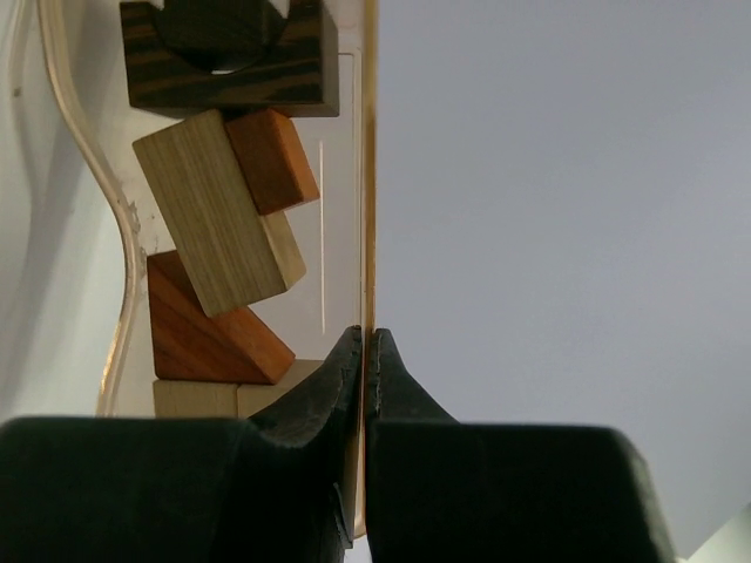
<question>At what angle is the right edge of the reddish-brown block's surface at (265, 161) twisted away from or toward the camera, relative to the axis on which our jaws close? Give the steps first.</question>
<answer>Normal (right, down, forward): x=-0.07, y=0.31, z=-0.95
Line between the fingertips: x=1.00, y=0.00, z=-0.03
Result: Toward the camera by 2°.</answer>
